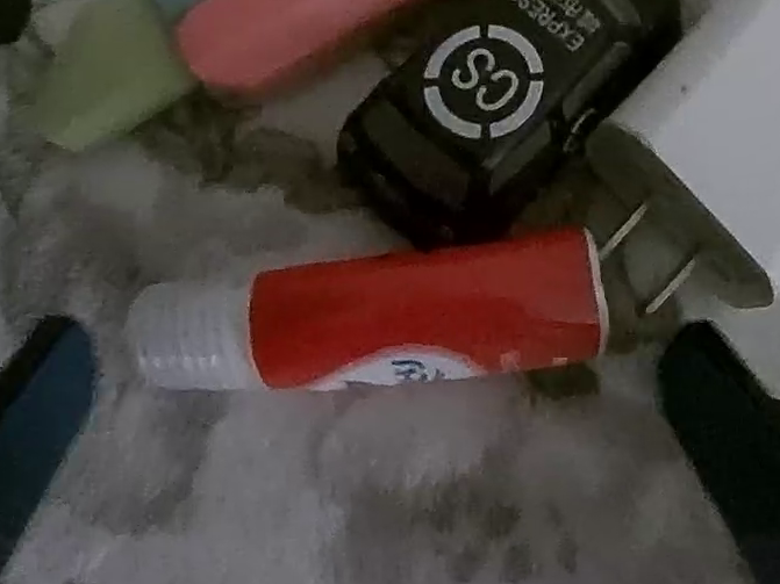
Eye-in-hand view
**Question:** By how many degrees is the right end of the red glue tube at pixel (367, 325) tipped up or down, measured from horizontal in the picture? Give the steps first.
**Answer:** Ends: right (604, 288); left (129, 347)
Result: 7° up

